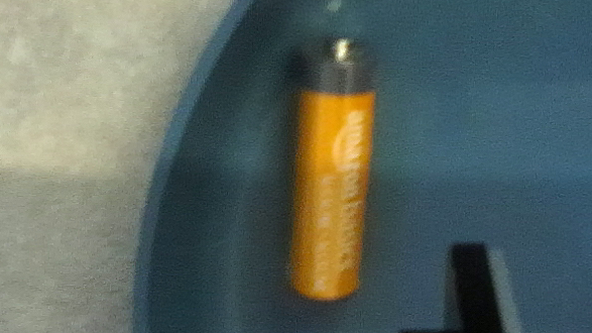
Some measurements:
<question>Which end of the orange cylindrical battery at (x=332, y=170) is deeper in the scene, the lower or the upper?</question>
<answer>Lower</answer>
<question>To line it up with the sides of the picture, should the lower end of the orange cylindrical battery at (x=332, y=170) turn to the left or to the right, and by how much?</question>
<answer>Turn it 4° right</answer>
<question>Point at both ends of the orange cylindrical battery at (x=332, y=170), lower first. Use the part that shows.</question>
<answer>(x=323, y=299) and (x=341, y=38)</answer>
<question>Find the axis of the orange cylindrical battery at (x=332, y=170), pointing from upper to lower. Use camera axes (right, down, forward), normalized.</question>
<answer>(-0.05, 0.94, 0.35)</answer>
